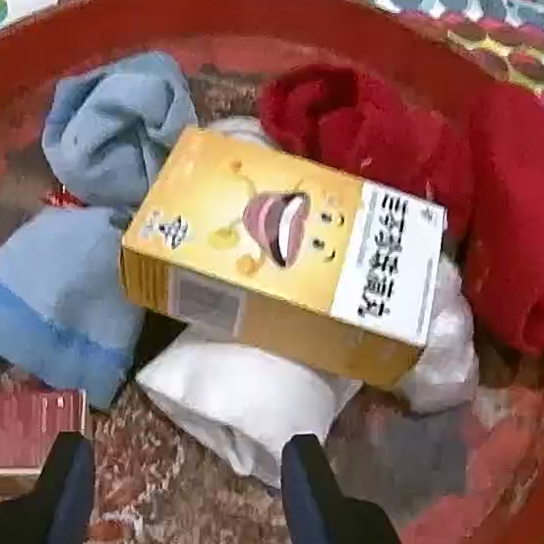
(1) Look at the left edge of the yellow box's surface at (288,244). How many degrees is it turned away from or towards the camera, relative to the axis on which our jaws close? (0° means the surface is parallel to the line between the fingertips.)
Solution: 1° towards
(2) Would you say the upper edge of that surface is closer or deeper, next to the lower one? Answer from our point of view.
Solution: deeper
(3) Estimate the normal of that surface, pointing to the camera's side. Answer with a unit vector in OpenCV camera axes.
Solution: x=0.15, y=-0.54, z=-0.83
